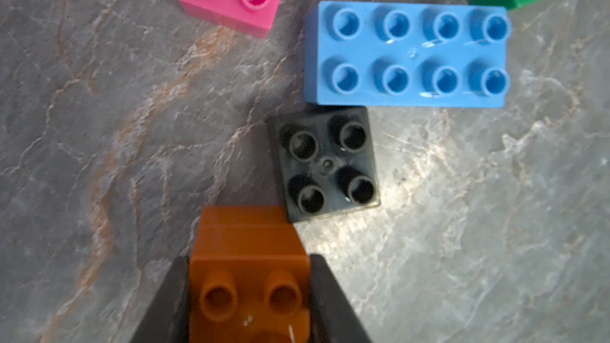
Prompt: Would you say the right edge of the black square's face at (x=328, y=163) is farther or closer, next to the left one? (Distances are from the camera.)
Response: farther

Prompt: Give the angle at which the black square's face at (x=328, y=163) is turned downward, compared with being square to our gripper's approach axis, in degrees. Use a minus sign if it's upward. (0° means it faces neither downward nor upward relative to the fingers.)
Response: -25

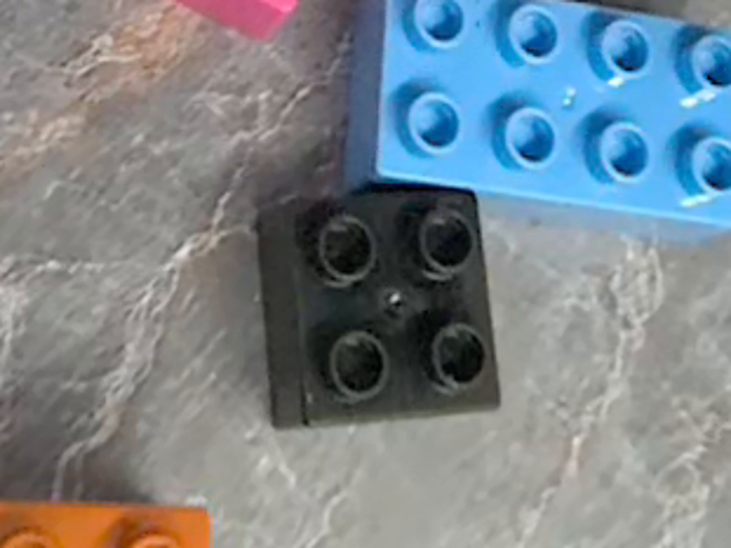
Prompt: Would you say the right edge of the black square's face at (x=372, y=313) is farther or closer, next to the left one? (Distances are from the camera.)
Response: farther

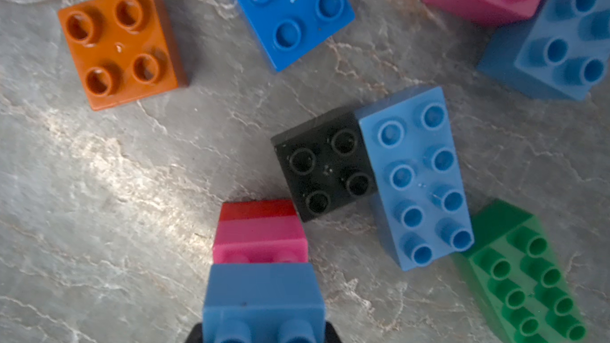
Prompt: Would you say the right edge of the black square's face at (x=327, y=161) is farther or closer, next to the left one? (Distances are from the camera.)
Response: farther

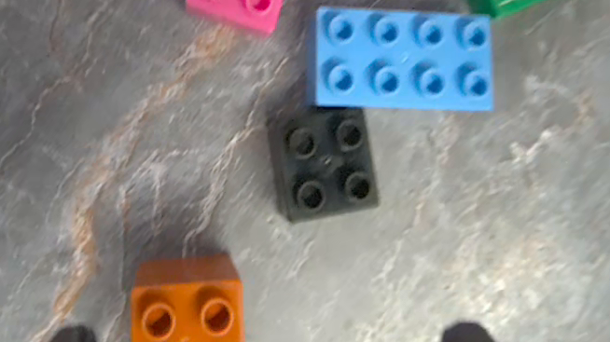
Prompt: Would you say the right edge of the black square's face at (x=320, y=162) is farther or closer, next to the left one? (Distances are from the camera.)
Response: farther

